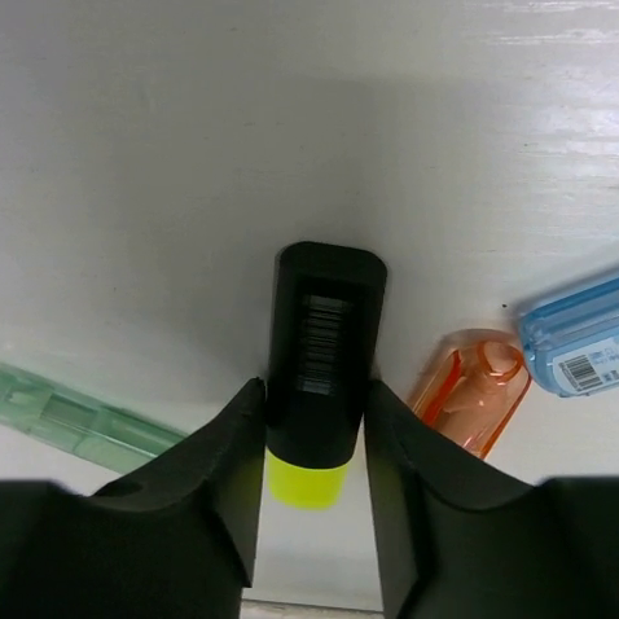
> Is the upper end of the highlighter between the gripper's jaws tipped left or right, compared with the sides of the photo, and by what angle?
Right by 8°
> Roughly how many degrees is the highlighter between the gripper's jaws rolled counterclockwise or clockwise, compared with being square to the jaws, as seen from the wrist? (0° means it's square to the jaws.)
Clockwise by 6°
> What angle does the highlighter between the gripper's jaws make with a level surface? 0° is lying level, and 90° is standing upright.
9°
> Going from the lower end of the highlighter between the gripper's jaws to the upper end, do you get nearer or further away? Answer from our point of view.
Nearer
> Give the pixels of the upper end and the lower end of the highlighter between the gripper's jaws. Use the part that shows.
(337,245) and (302,507)
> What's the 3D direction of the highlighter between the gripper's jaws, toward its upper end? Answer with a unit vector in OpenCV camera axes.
(0.08, -0.79, -0.61)
